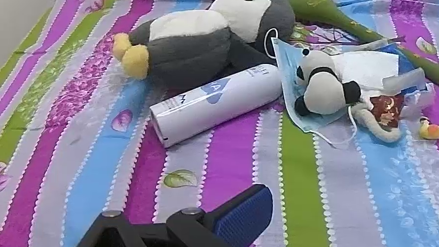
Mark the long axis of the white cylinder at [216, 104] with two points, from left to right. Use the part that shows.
[154, 132] and [280, 77]
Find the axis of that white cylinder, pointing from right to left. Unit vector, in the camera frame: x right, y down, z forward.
[-0.87, 0.38, -0.32]
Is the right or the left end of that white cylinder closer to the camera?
The left end
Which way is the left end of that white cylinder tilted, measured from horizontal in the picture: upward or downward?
Downward
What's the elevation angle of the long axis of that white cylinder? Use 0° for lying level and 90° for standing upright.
3°
